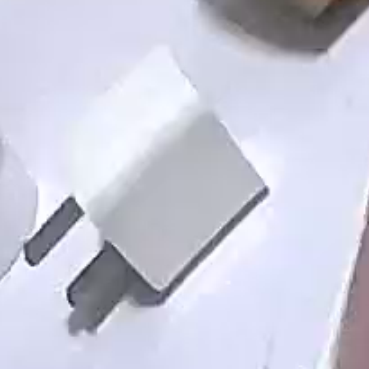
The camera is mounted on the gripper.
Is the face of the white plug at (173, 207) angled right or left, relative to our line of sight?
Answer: Right.
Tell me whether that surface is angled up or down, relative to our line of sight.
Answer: Down.
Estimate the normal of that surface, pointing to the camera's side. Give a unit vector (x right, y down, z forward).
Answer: x=0.36, y=0.48, z=-0.80
